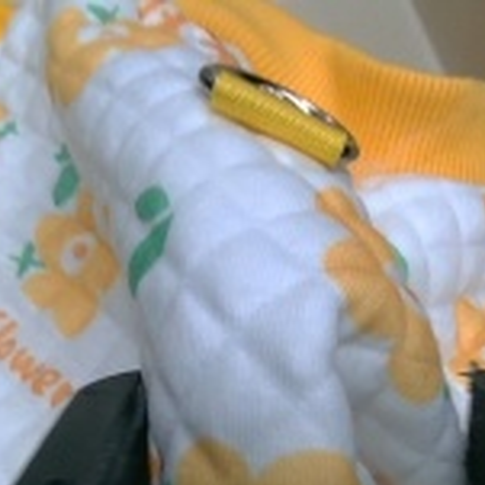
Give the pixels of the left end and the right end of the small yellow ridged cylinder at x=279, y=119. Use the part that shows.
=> x=213, y=85 and x=343, y=152
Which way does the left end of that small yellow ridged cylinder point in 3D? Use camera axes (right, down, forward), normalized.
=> (-0.86, -0.46, 0.21)
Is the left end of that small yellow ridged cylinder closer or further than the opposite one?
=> Further
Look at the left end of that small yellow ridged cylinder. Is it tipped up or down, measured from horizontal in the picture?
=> Up
